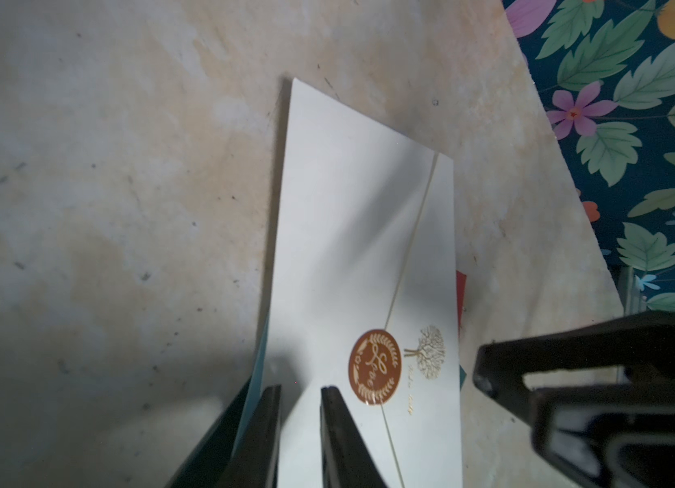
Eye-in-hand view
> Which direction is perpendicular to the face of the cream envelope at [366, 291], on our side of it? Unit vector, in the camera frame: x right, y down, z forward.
(0.60, -0.14, -0.79)
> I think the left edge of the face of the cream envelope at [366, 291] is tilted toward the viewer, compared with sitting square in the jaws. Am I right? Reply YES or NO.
YES
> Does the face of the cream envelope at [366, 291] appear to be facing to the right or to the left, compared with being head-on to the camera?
right
